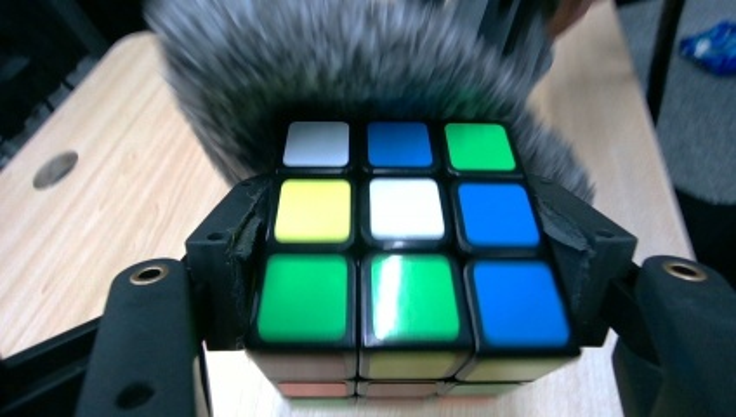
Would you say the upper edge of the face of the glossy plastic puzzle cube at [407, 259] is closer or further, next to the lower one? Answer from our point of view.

Further.

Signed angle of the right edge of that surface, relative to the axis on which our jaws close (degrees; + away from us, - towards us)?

0

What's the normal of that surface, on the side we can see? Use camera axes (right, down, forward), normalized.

[0.00, -0.59, -0.81]

